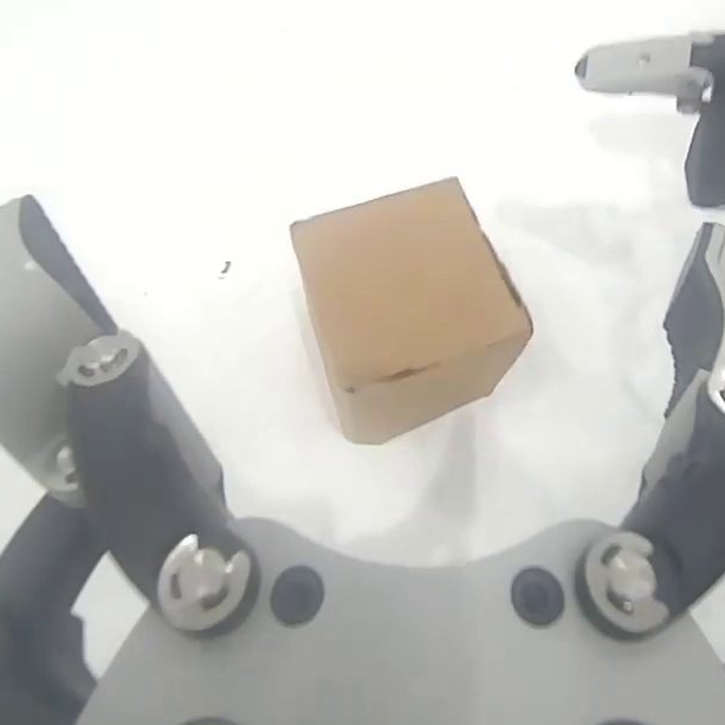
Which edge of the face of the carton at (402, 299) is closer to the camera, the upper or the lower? lower
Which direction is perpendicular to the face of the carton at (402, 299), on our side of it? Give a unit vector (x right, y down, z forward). x=-0.01, y=-0.26, z=-0.96
